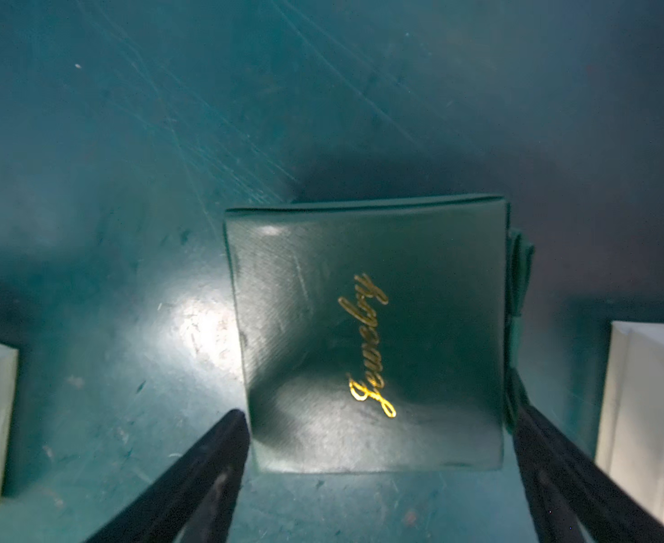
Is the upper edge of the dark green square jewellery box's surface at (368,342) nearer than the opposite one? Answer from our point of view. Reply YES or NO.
YES
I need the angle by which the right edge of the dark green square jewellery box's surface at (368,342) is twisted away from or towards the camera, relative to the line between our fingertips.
towards by 2 deg
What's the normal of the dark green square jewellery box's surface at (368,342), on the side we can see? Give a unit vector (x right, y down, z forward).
x=-0.17, y=0.19, z=-0.97
